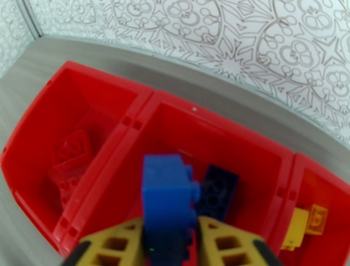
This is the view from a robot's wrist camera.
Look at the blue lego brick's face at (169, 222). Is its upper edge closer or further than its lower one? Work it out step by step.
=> Normal (right, down, forward): (0.09, 0.21, -0.97)
Result: Closer.
